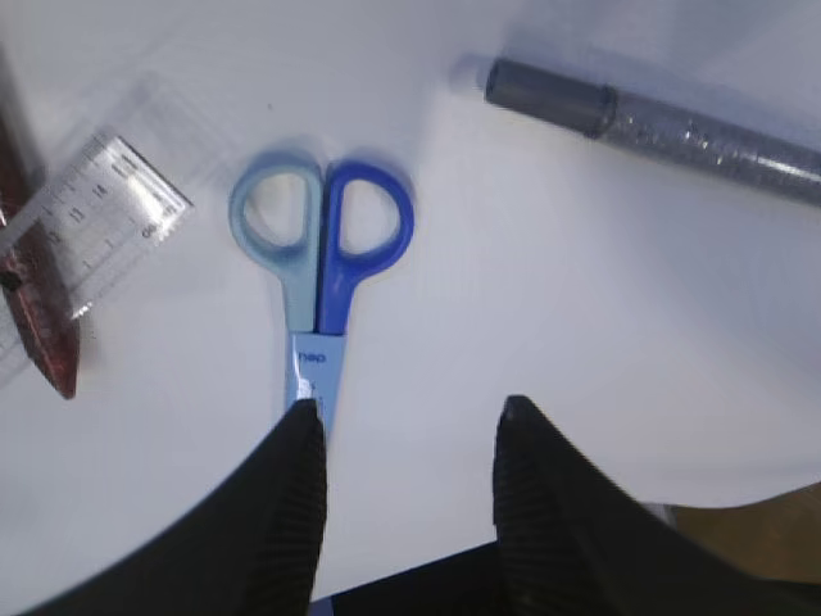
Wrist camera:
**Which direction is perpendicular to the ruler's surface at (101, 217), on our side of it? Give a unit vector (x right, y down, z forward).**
[0.01, 0.48, -0.88]

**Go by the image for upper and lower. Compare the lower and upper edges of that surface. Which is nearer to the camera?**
the upper edge

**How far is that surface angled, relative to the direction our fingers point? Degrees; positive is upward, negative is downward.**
-2

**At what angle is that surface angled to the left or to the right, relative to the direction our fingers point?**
1° to the left

